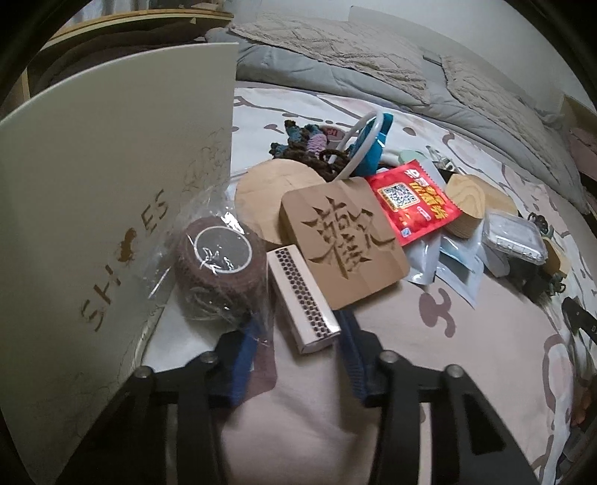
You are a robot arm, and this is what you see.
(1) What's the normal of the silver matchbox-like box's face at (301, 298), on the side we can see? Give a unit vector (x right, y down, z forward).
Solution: (0.00, -0.64, -0.77)
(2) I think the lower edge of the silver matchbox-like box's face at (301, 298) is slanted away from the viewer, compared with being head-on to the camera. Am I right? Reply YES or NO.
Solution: NO
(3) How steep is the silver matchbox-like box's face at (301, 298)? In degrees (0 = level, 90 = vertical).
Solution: 6°
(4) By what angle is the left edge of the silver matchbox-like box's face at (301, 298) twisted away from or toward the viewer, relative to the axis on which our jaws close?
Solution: away from the viewer by 1°
